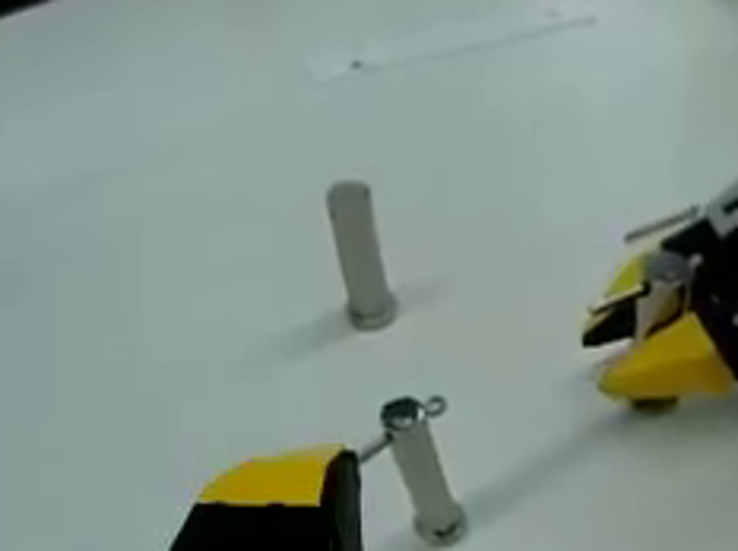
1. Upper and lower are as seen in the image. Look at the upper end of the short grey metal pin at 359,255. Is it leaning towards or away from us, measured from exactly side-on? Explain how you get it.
Ends: upper 344,181; lower 376,328
Axis, lower to upper (right, down, forward): [-0.17, -0.79, -0.59]
Result: Towards us
